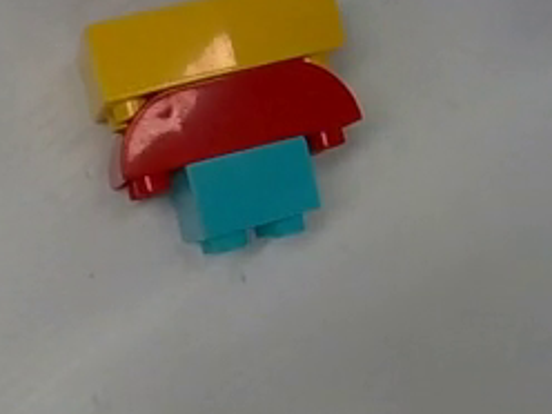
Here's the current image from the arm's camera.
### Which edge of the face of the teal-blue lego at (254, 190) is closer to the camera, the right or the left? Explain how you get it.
Normal (right, down, forward): (0.29, -0.02, -0.96)
Result: The left edge

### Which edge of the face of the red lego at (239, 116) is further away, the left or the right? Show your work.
Normal (right, down, forward): (0.28, -0.05, -0.96)
Result: The right edge

